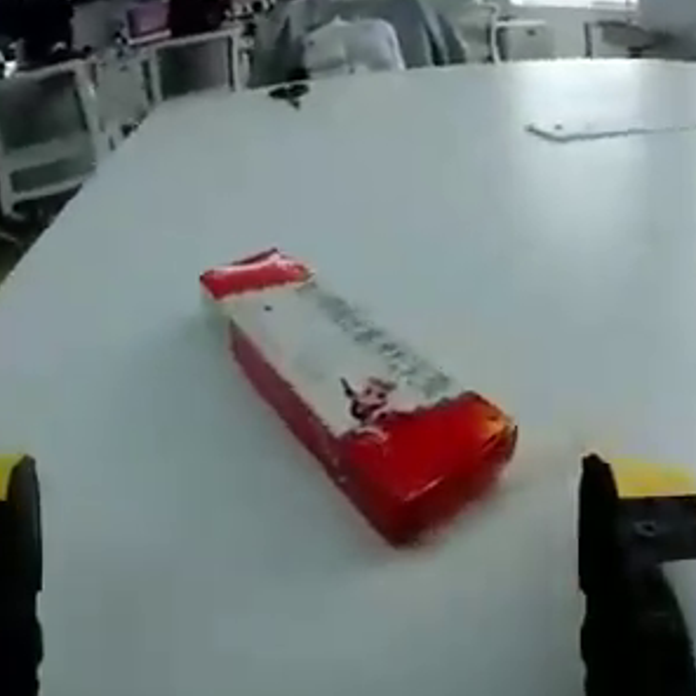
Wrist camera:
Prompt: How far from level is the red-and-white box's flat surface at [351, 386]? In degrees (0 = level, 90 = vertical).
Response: 2 degrees.

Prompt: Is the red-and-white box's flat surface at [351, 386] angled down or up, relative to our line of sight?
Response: Up.

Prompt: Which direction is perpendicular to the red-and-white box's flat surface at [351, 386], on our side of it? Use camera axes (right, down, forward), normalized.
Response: x=-0.10, y=-0.77, z=-0.63

